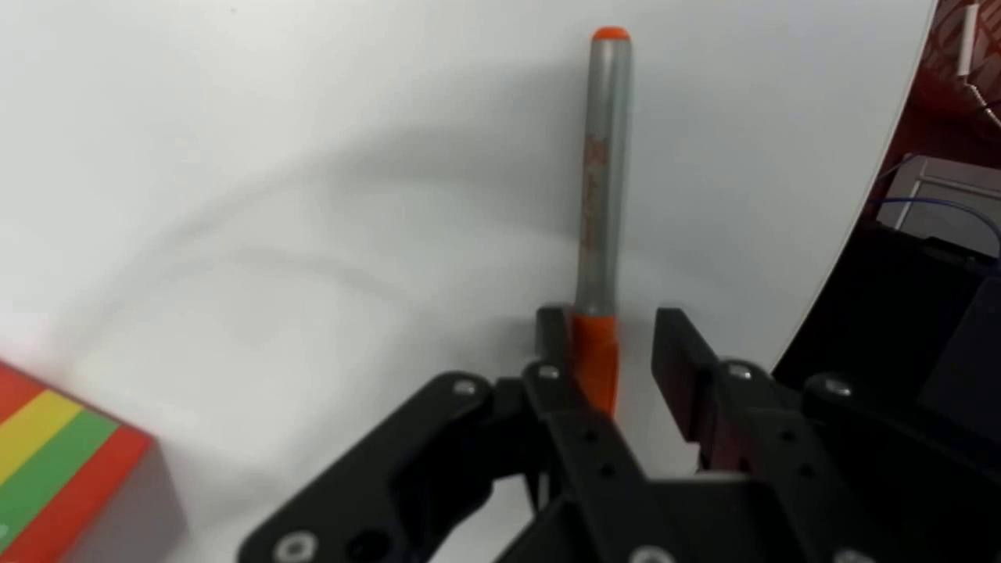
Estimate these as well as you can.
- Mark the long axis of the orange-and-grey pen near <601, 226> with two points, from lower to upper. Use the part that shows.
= <591, 413> and <612, 26>
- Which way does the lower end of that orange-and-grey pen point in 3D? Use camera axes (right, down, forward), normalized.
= [0.00, 0.96, 0.30]
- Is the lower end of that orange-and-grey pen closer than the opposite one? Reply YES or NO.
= NO
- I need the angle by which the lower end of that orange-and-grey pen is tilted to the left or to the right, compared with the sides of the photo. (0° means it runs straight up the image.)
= 3 deg left
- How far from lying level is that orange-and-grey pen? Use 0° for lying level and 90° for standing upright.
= 2 deg
